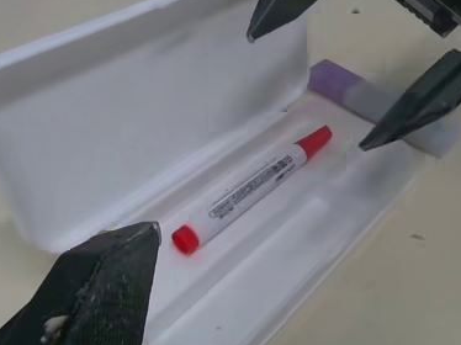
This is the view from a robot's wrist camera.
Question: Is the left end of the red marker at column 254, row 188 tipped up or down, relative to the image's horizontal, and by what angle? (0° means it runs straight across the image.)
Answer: 37 degrees down

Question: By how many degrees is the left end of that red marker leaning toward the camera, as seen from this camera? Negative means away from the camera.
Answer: 33

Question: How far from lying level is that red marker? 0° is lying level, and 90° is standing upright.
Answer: 2 degrees

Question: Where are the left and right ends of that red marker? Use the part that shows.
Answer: column 176, row 247 and column 330, row 130

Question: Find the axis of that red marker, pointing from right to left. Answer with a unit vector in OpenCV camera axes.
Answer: (-0.70, 0.50, -0.50)

